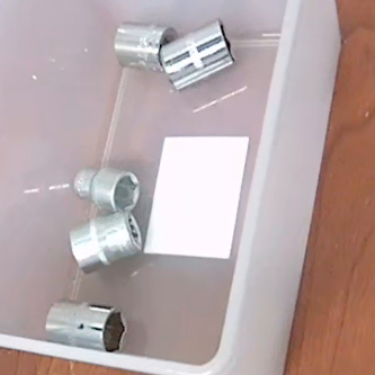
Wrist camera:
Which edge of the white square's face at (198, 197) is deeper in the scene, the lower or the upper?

upper

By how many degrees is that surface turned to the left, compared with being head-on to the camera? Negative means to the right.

22

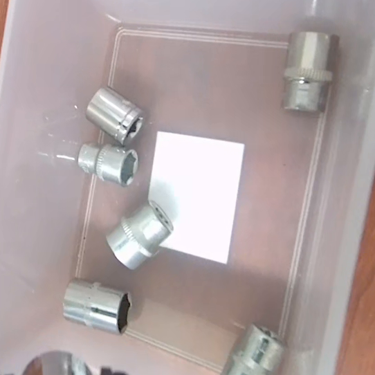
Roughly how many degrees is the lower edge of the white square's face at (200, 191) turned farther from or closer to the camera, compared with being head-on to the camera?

farther by 2 degrees

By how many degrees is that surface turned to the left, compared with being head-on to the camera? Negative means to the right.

10

